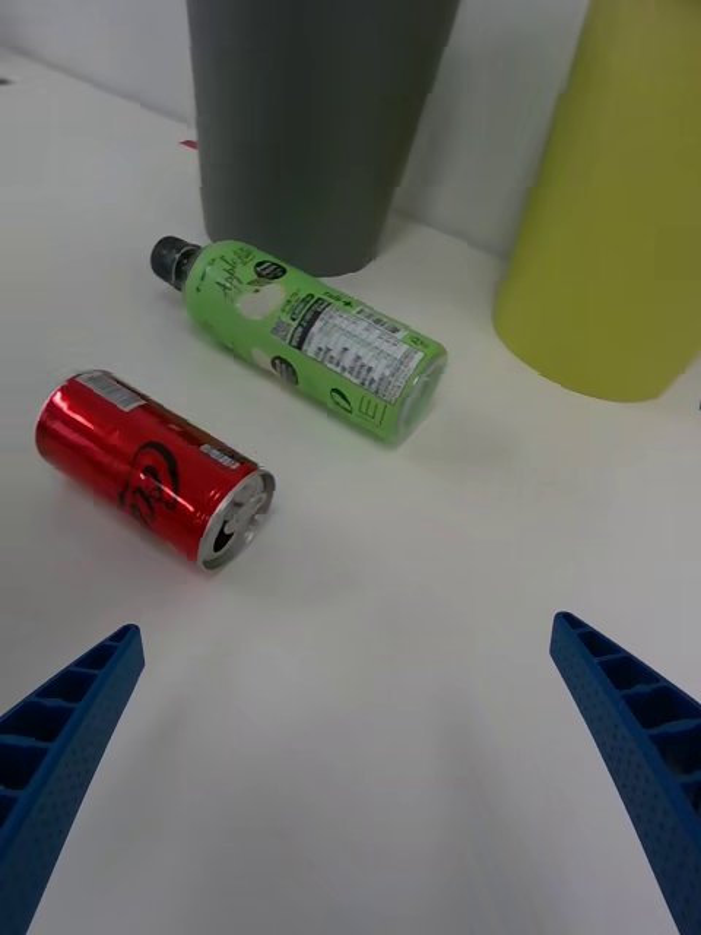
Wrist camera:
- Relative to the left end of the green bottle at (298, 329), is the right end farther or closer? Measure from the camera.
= closer
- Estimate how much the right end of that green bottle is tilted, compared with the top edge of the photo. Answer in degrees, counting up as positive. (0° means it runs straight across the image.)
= -30
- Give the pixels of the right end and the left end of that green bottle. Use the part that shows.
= (429, 405) and (155, 247)
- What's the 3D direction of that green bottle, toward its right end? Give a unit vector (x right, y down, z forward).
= x=0.81, y=0.52, z=-0.27
